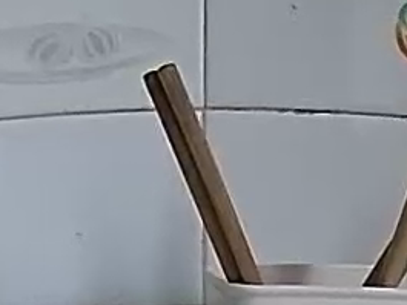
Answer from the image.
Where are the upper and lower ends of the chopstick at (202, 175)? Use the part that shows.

(156, 66) and (246, 286)

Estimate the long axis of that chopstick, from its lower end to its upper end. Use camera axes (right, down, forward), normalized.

x=-0.35, y=-0.91, z=-0.22

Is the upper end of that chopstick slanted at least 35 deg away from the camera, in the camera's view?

no

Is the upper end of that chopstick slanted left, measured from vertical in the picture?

yes

